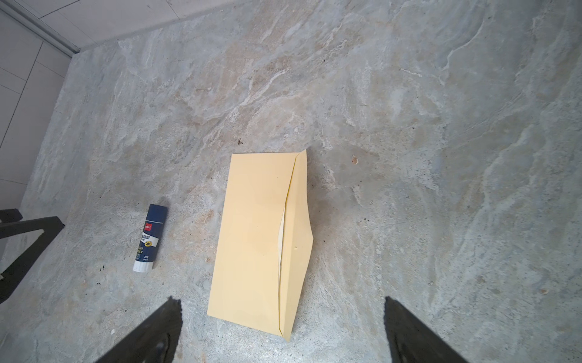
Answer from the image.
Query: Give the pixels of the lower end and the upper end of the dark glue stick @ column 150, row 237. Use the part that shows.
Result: column 142, row 272 and column 158, row 205
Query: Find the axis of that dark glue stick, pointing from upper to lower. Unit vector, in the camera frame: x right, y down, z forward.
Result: (-0.14, 0.96, -0.24)
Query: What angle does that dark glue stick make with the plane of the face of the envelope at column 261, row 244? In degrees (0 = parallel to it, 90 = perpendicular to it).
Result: 0 degrees.
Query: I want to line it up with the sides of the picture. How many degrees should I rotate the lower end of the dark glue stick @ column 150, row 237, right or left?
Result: Turn it 14 degrees right.
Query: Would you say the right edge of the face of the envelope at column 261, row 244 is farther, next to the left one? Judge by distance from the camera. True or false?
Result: False.
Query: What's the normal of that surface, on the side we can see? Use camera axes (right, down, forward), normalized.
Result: (-0.27, -0.28, -0.92)
